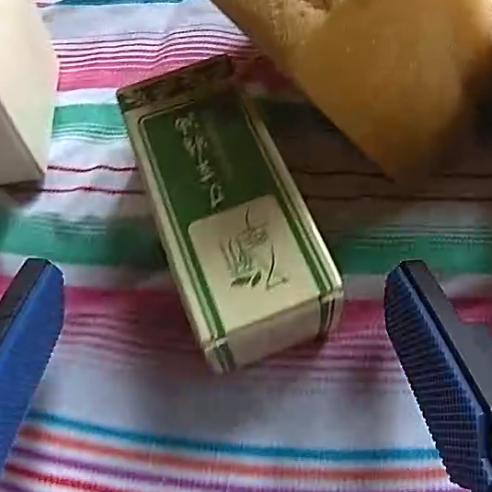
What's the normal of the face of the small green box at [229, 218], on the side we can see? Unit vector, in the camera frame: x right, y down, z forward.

(-0.10, -0.39, -0.91)

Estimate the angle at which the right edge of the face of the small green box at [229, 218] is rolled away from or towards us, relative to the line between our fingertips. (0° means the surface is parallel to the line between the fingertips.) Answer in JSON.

{"direction": "towards", "degrees": 8}

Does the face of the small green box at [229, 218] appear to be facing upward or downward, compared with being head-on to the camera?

Up

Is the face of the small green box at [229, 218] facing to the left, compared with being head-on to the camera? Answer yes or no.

Yes

